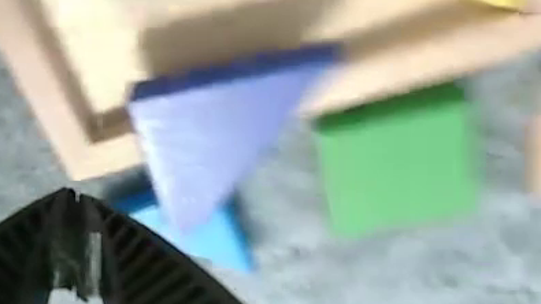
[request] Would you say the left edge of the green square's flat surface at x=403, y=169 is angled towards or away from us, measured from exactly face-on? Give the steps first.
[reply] Normal (right, down, forward): (0.10, 0.58, -0.81)
Result: Towards.
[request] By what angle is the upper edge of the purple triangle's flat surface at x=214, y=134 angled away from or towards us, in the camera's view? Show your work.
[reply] Normal (right, down, forward): (0.15, 0.64, -0.75)
Result: 39° towards.
